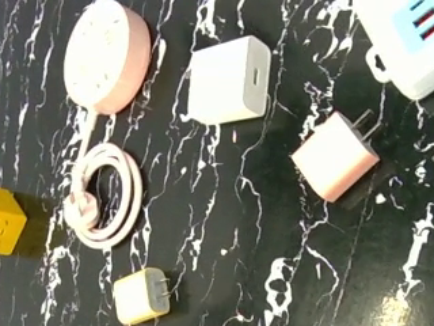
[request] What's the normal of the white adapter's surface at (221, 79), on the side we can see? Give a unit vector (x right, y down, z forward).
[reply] x=-0.62, y=-0.22, z=-0.75
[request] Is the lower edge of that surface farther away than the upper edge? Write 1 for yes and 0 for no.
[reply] 0
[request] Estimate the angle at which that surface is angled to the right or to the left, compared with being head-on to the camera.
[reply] Left by 41°
